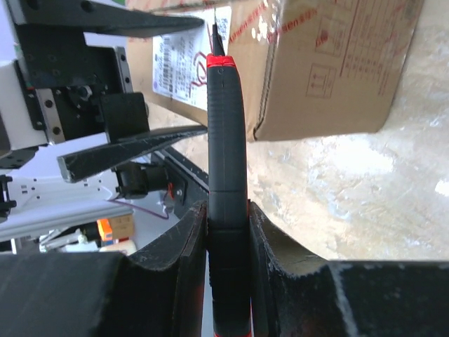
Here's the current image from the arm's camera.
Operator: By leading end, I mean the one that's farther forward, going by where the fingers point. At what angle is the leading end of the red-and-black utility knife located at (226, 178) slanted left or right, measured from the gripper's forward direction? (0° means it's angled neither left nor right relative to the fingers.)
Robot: Left by 2°
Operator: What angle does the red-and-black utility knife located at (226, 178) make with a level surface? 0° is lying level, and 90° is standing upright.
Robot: 9°
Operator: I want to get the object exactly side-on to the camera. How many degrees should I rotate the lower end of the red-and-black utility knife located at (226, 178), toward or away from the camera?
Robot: Turn it away from the camera by 5°
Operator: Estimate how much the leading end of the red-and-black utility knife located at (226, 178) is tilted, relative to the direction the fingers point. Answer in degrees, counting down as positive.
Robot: -35
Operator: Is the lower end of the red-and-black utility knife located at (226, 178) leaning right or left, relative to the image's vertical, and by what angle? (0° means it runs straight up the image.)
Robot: Right by 1°
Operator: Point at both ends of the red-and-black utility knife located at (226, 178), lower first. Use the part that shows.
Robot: (231, 336) and (222, 23)
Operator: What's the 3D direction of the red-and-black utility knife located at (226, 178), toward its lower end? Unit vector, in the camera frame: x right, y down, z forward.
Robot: x=0.02, y=1.00, z=-0.10
